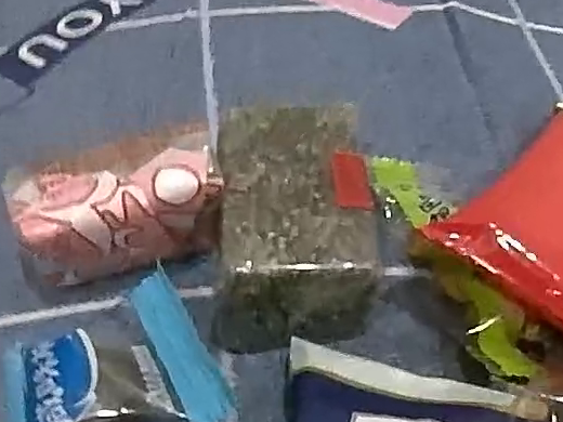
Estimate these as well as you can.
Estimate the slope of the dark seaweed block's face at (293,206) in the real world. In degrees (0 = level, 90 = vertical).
1 degree

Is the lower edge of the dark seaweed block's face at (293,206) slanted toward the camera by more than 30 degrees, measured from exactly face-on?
yes

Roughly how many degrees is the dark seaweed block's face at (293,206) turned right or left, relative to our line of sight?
right by 5 degrees

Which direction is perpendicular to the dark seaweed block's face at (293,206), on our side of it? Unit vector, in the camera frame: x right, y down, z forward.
[0.05, -0.65, -0.76]

